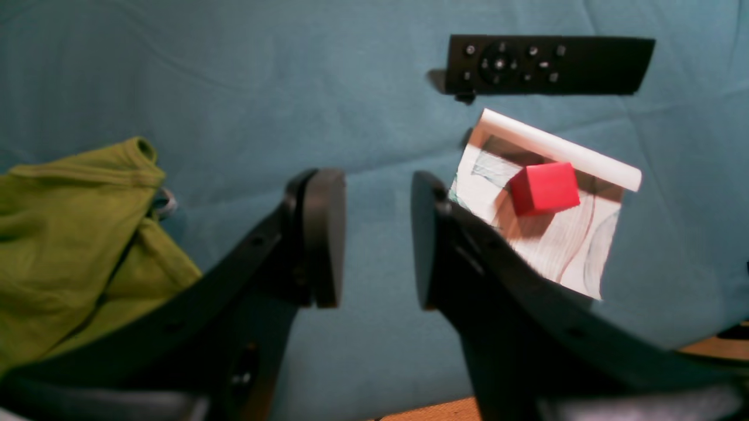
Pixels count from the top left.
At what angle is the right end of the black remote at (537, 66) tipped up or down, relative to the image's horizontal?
Down by 1°.
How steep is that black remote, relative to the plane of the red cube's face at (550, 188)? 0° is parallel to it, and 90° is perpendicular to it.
3°.
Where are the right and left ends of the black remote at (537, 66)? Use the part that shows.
(647, 68) and (446, 65)
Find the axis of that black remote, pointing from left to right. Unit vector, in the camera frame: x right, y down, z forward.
(1.00, 0.01, -0.01)
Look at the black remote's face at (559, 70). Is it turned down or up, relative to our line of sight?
Down.
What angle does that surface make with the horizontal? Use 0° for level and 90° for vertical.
43°.
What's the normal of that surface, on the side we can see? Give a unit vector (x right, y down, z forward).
(0.00, 0.51, -0.86)
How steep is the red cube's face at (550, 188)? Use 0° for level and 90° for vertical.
7°.
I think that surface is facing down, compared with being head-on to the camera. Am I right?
No.
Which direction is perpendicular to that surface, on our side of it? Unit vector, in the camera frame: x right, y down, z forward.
(-0.06, -0.11, -0.99)
